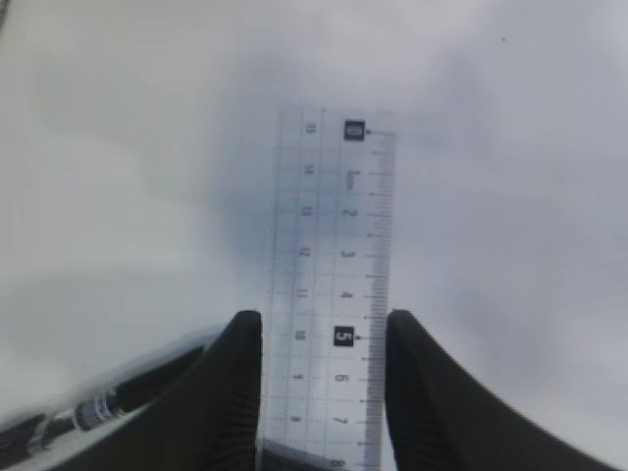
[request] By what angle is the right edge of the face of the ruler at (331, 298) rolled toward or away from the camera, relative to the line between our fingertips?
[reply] 1 degree toward
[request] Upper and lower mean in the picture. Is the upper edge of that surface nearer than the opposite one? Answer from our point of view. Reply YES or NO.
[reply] YES
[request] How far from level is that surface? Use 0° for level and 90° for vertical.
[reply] 7 degrees
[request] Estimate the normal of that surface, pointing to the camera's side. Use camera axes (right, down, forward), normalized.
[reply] (-0.02, 0.11, -0.99)
